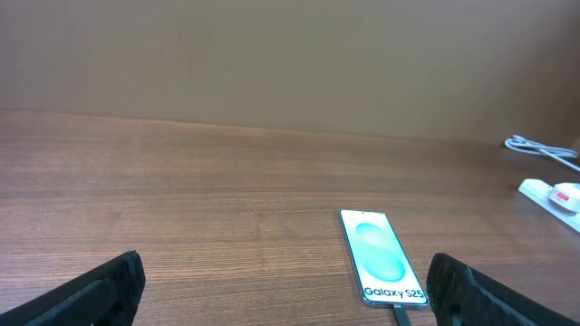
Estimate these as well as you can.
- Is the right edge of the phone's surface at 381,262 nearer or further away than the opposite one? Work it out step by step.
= Normal (right, down, forward): x=0.14, y=-0.86, z=-0.49
Result: Further away
